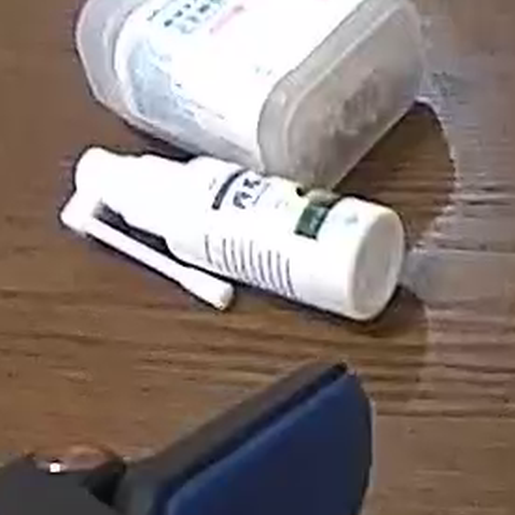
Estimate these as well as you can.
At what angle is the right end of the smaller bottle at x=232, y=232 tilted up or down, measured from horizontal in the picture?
down by 14 degrees
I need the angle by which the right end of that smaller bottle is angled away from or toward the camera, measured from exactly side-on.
toward by 38 degrees
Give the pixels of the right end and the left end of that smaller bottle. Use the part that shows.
x=400, y=272 and x=66, y=189
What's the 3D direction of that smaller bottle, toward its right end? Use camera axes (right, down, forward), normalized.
(0.79, 0.18, -0.59)
